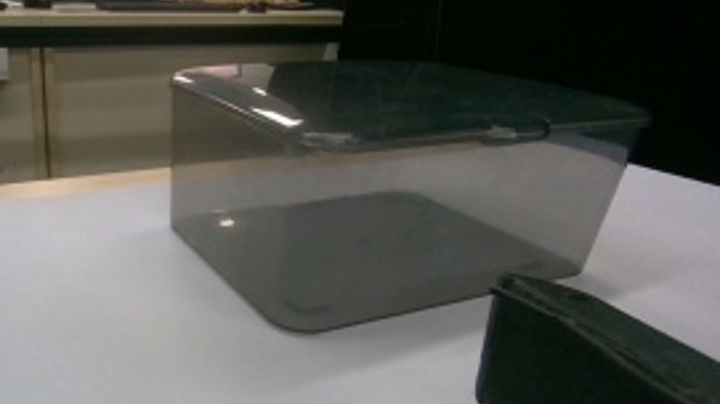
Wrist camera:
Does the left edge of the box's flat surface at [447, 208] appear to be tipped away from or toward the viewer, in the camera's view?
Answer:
toward
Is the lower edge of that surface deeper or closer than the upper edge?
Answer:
deeper
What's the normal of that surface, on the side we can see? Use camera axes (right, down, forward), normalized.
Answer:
(0.61, 0.37, -0.70)
